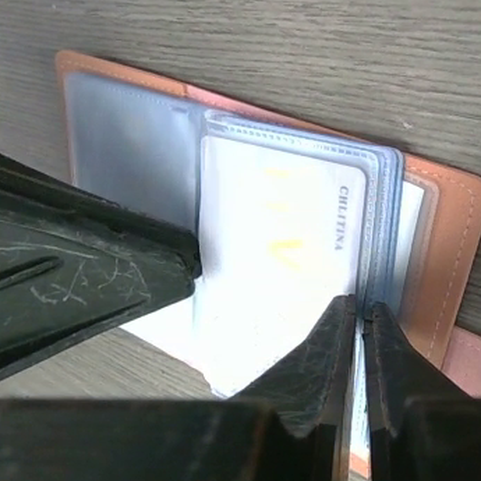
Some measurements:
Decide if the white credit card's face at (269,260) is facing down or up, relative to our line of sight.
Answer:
down
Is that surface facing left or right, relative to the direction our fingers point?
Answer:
left
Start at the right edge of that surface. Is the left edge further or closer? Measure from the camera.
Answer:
further
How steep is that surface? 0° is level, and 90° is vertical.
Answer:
3 deg
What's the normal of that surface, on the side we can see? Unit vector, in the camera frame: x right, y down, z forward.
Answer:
[-0.64, 0.29, -0.71]
